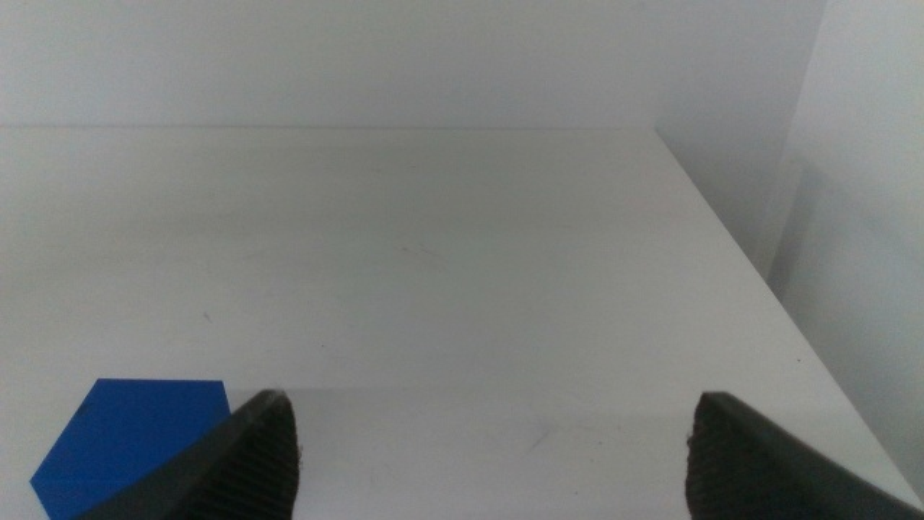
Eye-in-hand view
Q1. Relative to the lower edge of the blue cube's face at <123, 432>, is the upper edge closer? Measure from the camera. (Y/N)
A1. N

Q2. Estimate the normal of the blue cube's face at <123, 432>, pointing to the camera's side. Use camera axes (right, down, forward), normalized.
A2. (0.00, -0.84, -0.54)

